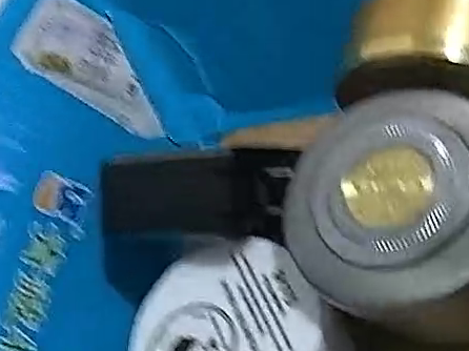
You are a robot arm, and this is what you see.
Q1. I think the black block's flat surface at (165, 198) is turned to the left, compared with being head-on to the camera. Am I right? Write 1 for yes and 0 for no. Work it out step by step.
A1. Normal (right, down, forward): (-0.50, 0.02, -0.87)
Result: 1

